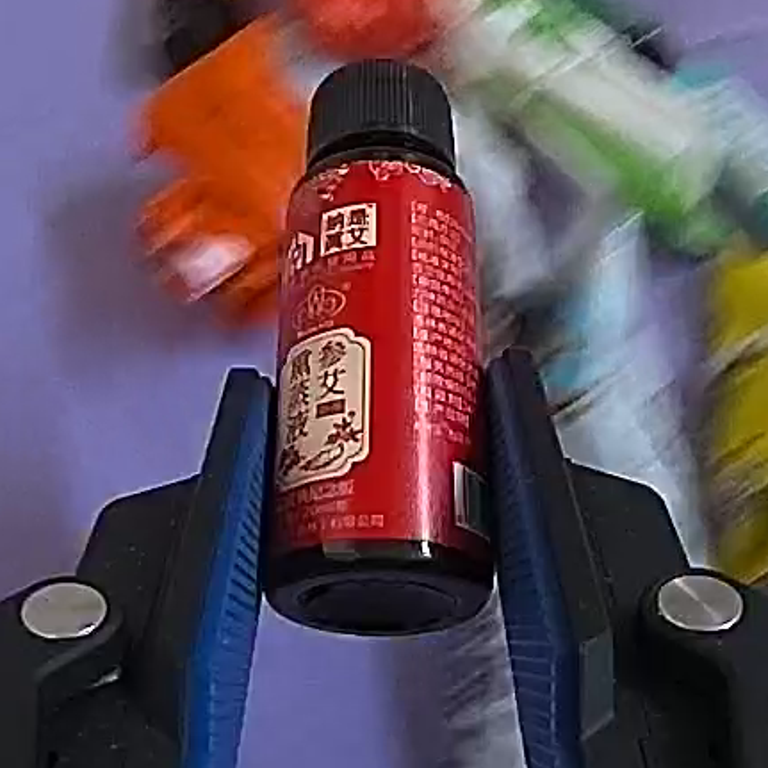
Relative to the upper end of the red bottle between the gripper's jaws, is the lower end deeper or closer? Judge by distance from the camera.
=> Closer
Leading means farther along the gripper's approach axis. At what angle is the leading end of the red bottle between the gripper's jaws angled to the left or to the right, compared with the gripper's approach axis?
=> 0 degrees
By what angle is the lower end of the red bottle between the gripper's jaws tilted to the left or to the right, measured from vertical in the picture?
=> 0 degrees
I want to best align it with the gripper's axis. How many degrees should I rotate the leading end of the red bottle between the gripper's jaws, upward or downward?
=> Turn it down by 31 degrees
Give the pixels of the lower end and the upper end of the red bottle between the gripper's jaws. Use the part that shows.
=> (378, 633) and (376, 61)
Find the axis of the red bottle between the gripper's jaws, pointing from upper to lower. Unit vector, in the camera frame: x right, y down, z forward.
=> x=0.01, y=0.86, z=-0.51
